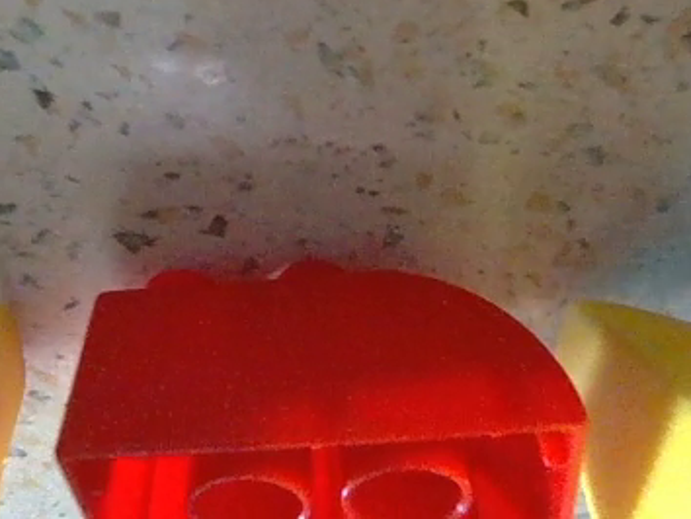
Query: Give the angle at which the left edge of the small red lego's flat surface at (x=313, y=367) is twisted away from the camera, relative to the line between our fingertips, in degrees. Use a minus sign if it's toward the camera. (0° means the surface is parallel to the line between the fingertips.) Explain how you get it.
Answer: Normal (right, down, forward): [-0.03, -0.74, -0.68]
Line between the fingertips: [1.00, -0.02, 0.07]
Result: 4
